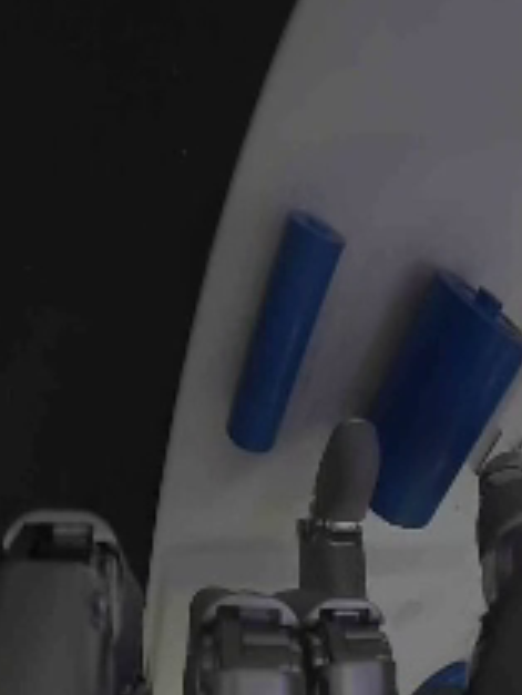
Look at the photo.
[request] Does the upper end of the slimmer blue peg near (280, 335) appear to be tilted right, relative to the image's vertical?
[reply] Yes.
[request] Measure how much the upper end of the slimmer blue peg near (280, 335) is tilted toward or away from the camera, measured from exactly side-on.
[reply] Toward the camera by 23°.
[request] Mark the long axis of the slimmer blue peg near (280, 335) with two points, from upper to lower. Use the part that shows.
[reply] (321, 221) and (245, 451)
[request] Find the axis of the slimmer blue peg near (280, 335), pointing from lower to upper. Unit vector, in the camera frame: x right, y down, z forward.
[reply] x=0.32, y=-0.86, z=-0.40
